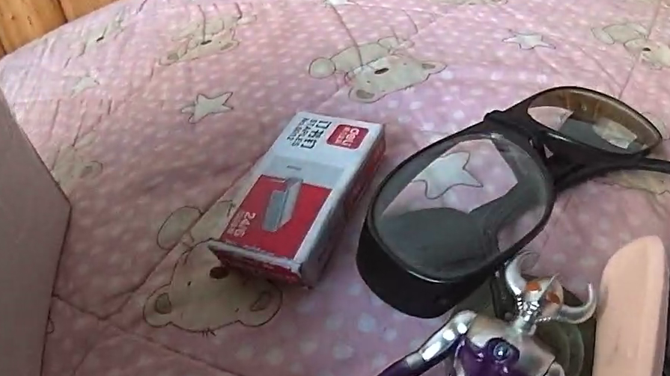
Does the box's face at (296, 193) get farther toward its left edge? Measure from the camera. Yes.
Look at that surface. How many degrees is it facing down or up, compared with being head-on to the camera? 43 deg up.
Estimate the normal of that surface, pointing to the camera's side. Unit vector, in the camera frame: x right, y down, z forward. x=-0.13, y=-0.68, z=-0.72
